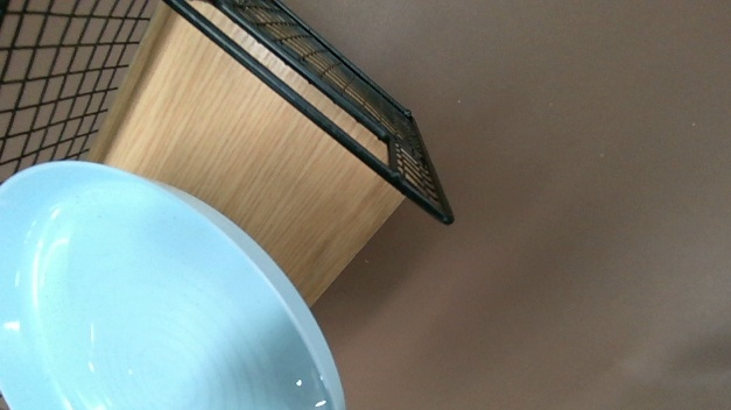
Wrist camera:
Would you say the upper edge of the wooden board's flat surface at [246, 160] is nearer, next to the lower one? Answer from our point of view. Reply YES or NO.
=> YES
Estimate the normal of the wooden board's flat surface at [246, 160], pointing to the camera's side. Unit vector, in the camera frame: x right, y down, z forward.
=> [-0.03, 0.34, -0.94]
